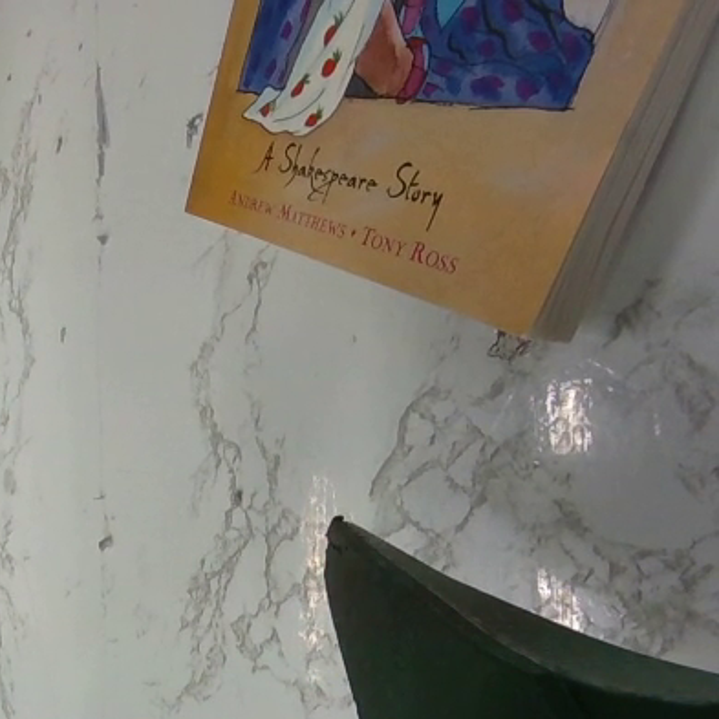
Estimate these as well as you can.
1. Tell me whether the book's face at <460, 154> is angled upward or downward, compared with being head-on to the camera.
up
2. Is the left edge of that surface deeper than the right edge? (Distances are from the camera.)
yes
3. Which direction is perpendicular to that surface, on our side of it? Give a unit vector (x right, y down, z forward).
(-0.69, -0.12, -0.72)
